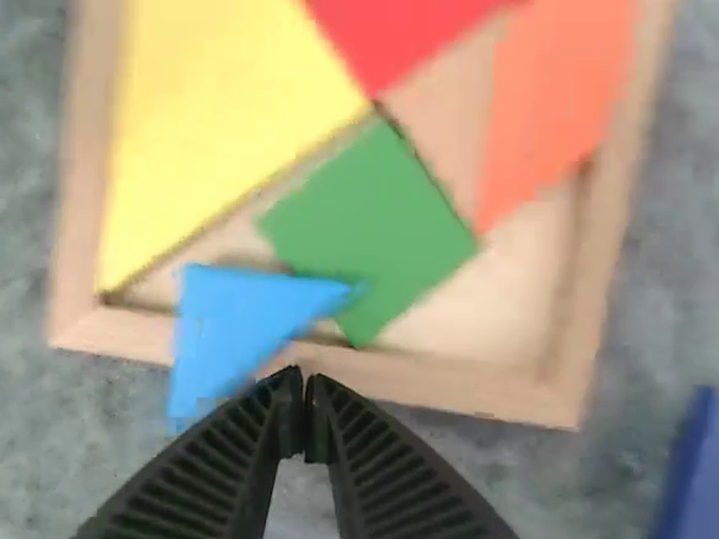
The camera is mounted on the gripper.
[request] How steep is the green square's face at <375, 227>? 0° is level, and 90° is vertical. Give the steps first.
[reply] Normal (right, down, forward): [0.11, 0.08, -0.99]
Up: [0.10, 0.06, -0.99]
Result: 1°
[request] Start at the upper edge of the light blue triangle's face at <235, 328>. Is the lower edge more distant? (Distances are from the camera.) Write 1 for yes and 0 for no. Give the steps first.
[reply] Normal (right, down, forward): [0.09, 0.07, -0.99]
Result: 1
